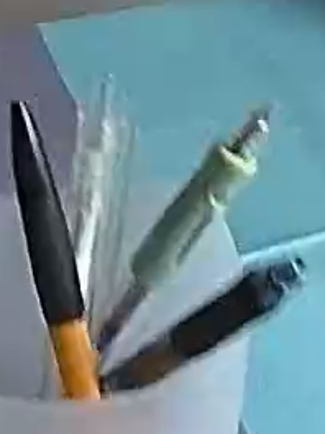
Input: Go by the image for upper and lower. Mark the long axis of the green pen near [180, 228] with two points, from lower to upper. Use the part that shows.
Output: [92, 346] and [267, 109]
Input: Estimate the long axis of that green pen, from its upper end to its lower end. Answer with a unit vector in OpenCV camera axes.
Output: [-0.59, 0.80, 0.10]
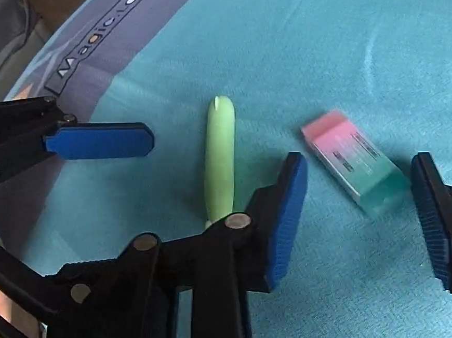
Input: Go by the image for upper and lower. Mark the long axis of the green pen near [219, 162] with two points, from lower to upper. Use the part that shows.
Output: [221, 227] and [222, 95]
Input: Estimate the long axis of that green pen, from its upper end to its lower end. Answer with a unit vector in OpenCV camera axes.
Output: [-0.01, 0.93, -0.37]
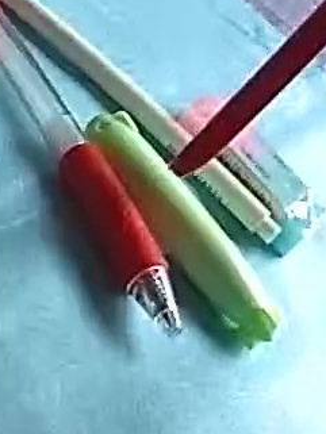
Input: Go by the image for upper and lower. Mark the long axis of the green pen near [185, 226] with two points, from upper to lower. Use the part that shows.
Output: [97, 115] and [267, 340]
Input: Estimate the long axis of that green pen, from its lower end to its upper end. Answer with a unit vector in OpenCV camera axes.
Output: [-0.61, -0.77, 0.16]
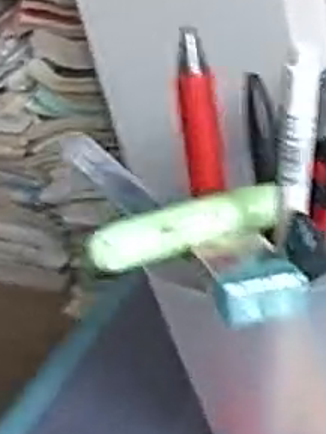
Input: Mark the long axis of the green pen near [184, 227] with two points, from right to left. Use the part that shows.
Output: [282, 200] and [87, 255]
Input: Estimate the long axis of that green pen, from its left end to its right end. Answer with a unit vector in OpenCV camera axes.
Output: [0.96, -0.26, 0.12]
